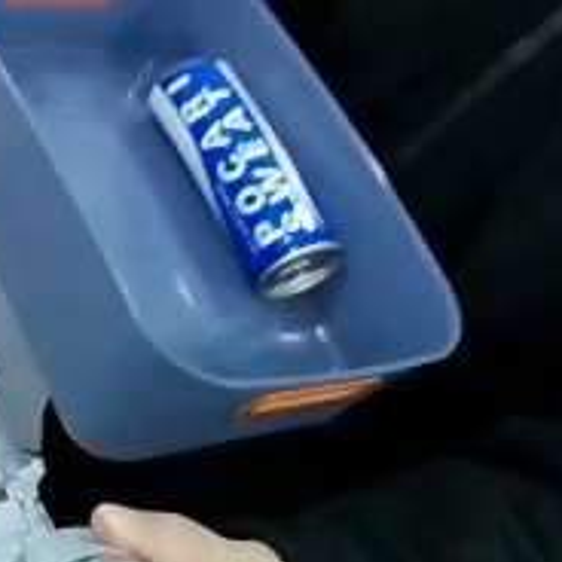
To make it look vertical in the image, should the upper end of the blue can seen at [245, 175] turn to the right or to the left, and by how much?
turn it 32 degrees right
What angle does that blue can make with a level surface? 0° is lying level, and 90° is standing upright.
2 degrees
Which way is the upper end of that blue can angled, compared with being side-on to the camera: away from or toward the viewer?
away
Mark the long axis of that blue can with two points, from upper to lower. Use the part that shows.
[174, 67] and [312, 287]
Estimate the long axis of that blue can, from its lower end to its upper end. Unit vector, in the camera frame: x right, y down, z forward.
(-0.45, -0.83, 0.34)
